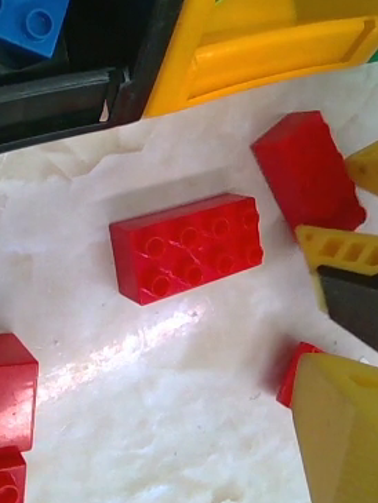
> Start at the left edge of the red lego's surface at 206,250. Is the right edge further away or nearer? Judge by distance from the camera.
Further away.
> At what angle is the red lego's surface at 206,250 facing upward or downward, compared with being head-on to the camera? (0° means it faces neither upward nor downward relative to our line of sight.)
Down by 7 deg.
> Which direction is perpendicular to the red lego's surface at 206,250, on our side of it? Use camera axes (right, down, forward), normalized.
(0.53, 0.11, -0.84)
